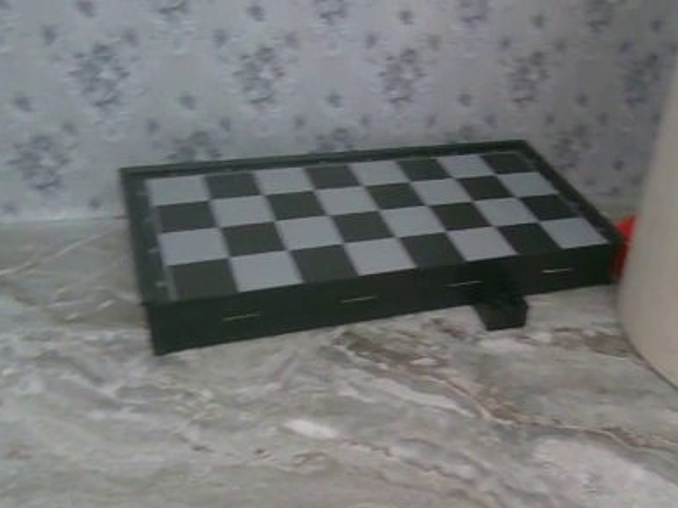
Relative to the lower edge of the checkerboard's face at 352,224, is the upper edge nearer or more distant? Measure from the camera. more distant
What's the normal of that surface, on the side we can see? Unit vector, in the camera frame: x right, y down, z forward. (0.01, -0.84, -0.54)
